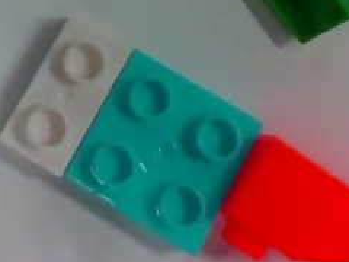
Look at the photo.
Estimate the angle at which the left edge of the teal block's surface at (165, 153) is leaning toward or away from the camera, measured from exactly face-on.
8° toward the camera.
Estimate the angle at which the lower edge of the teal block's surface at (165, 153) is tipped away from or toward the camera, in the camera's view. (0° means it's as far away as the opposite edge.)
0°.
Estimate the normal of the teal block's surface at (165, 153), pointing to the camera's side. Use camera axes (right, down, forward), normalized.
(0.14, -0.02, -0.99)
